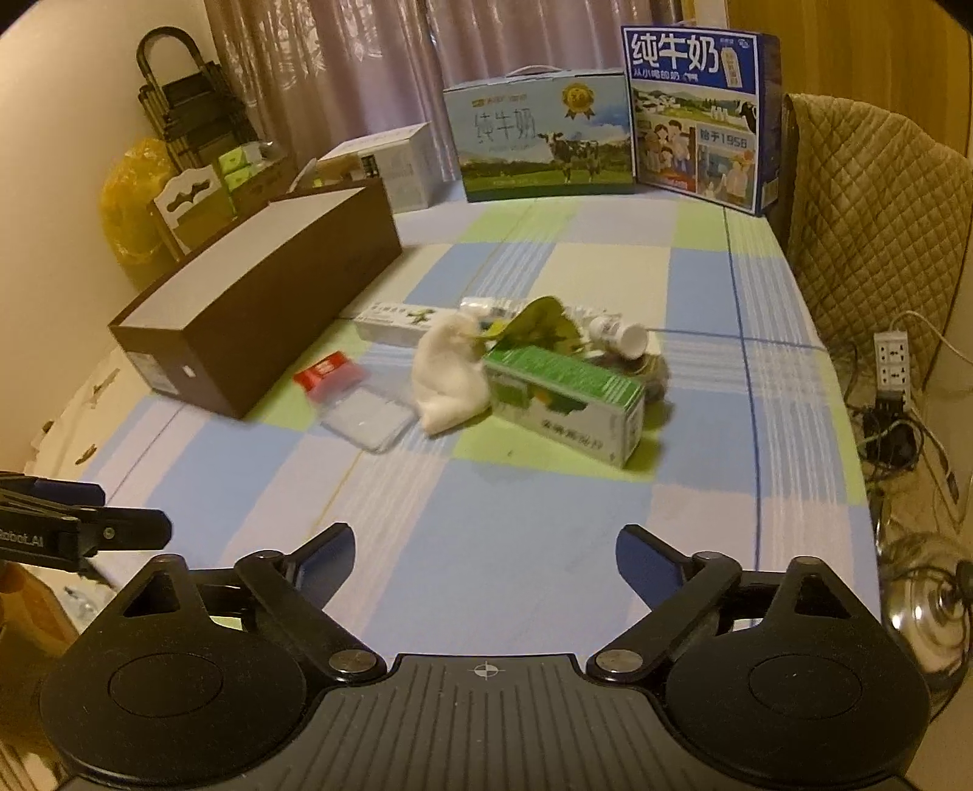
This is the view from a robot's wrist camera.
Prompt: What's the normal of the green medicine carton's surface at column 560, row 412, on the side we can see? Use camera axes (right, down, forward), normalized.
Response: x=-0.61, y=0.59, z=-0.52

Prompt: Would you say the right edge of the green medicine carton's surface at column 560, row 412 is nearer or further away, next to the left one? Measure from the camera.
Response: Nearer.

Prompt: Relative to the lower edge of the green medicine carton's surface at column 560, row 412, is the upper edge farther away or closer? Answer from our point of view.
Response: Closer.

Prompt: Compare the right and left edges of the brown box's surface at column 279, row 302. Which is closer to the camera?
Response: Left.

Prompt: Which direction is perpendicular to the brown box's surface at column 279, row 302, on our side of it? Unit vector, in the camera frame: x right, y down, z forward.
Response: x=0.90, y=0.17, z=-0.39

